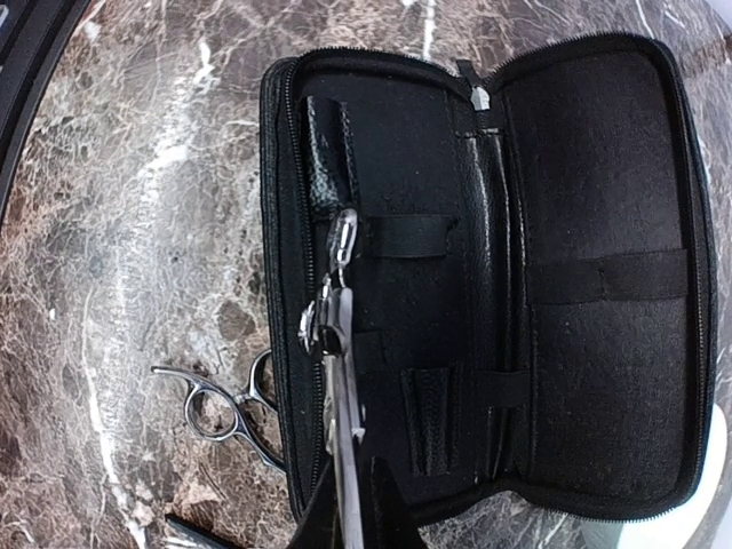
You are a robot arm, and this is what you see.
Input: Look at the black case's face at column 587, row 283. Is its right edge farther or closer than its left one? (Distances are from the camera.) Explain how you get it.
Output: Normal (right, down, forward): (-0.71, 0.05, -0.71)
Result: closer
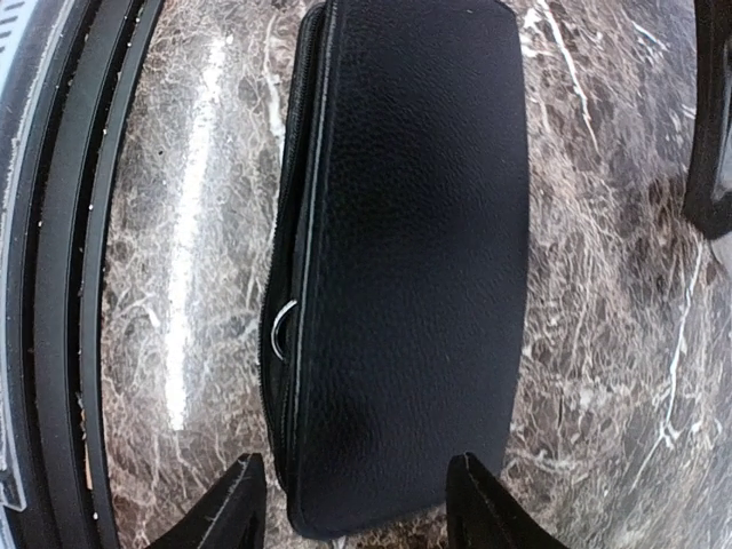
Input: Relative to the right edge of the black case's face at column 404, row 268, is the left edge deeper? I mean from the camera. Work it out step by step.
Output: Normal (right, down, forward): (0.40, 0.01, -0.92)
Result: no
